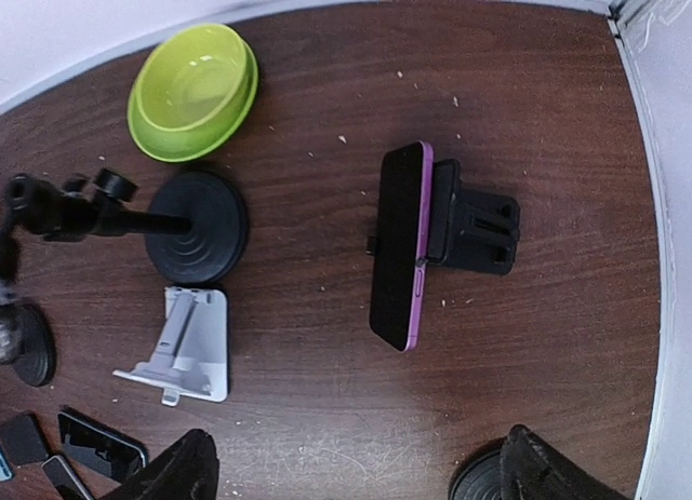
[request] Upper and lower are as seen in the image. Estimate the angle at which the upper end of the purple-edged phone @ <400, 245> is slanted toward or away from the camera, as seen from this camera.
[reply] 3 degrees toward the camera.
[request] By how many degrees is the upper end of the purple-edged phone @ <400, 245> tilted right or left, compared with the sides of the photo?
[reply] 5 degrees right.
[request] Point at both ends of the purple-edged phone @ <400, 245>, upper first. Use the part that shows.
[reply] <408, 141> and <390, 349>
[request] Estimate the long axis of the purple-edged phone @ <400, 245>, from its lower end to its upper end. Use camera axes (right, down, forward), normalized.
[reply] (0.08, -0.99, -0.07)
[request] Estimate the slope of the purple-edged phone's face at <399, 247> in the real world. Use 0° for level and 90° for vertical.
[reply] 66 degrees.
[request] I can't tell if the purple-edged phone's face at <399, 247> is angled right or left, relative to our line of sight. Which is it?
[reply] Left.
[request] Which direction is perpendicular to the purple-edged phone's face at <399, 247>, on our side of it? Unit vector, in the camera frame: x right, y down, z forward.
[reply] (-0.95, -0.05, -0.32)
